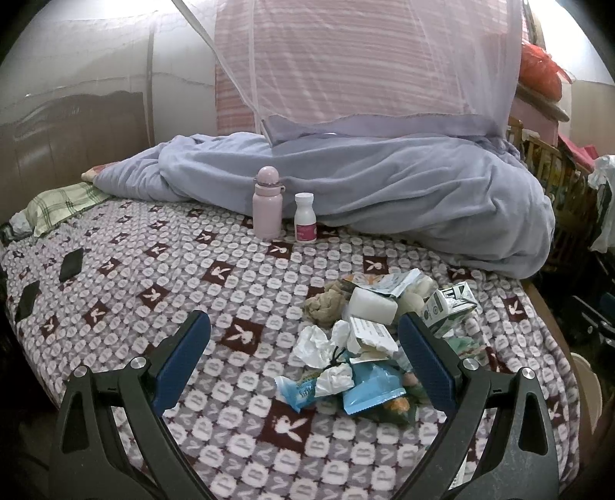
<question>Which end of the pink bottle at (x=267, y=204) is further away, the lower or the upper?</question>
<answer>Lower</answer>
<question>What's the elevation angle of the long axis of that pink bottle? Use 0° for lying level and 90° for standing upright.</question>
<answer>83 degrees</answer>
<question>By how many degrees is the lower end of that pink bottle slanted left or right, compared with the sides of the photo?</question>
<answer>Left by 3 degrees</answer>
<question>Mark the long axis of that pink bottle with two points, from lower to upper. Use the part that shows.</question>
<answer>(x=265, y=242) and (x=270, y=166)</answer>
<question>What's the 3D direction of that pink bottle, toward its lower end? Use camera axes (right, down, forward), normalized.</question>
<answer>[-0.11, 0.89, 0.44]</answer>
